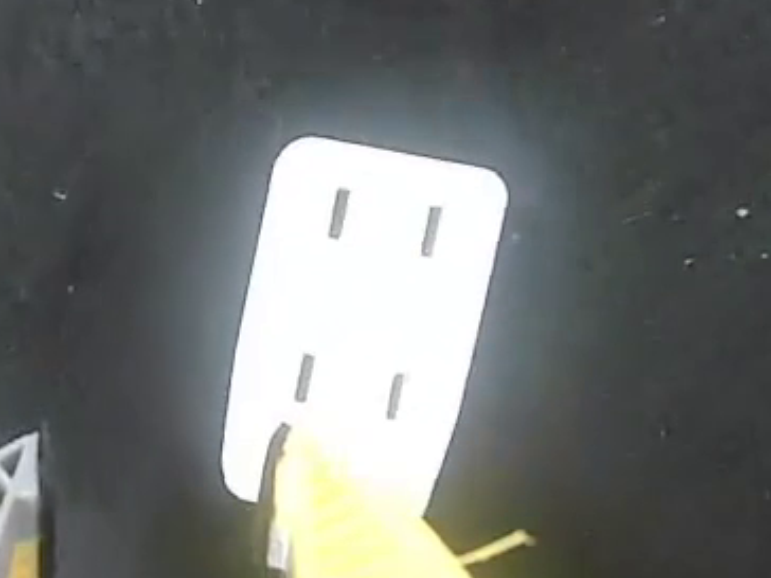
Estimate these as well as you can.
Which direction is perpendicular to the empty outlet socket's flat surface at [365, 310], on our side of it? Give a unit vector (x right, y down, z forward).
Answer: (0.19, -0.04, -0.98)
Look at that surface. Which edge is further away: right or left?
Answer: The right edge
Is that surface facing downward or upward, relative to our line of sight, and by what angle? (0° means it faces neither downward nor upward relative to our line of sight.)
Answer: 1° upward
